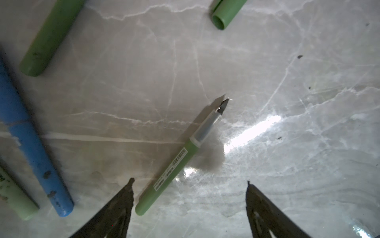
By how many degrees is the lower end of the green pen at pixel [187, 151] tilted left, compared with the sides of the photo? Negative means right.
38
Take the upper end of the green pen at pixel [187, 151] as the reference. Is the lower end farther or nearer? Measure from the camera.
farther
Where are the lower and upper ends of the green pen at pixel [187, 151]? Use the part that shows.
[137, 214] and [228, 99]
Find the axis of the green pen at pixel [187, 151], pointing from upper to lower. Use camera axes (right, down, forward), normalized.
[-0.63, 0.77, 0.10]
